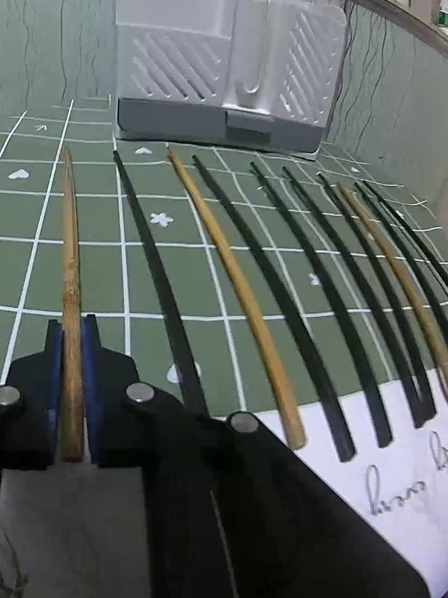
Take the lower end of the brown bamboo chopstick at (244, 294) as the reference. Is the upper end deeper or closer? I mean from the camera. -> deeper
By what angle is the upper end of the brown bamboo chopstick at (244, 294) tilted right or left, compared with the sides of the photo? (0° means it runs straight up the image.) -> left by 24 degrees
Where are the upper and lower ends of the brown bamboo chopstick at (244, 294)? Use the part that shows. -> (166, 147) and (299, 448)
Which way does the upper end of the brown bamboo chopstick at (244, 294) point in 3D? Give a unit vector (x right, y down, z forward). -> [-0.33, -0.78, 0.53]
